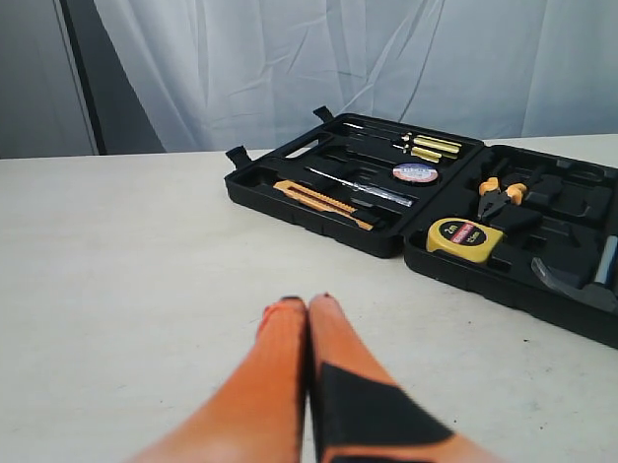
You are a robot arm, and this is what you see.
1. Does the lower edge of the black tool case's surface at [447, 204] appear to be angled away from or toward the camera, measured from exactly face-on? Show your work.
Normal (right, down, forward): x=0.00, y=-0.84, z=-0.54
Result: toward
